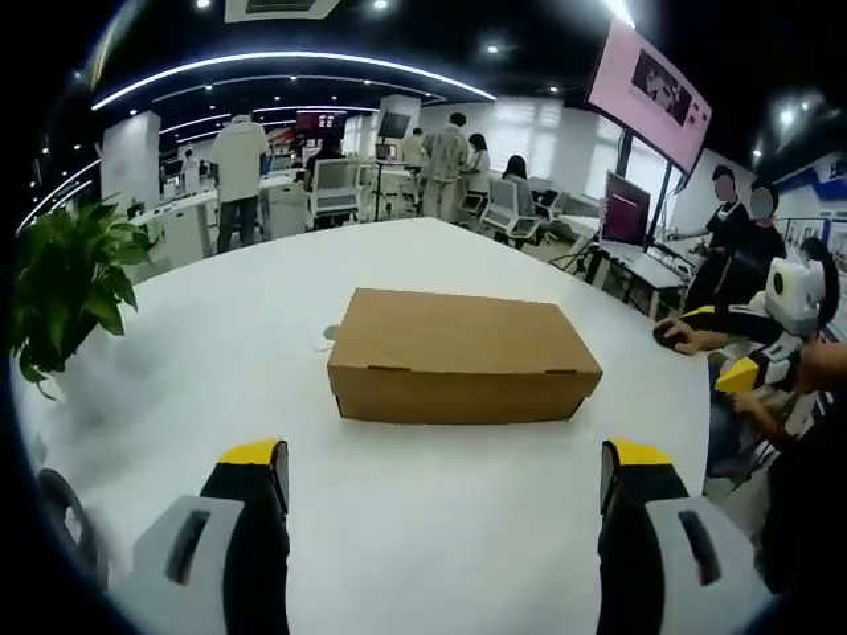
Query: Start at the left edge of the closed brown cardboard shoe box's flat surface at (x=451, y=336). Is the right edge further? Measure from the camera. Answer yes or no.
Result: yes
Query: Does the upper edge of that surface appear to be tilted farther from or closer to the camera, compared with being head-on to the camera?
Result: farther
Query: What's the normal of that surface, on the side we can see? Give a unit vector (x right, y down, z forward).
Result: (0.08, -0.83, -0.55)
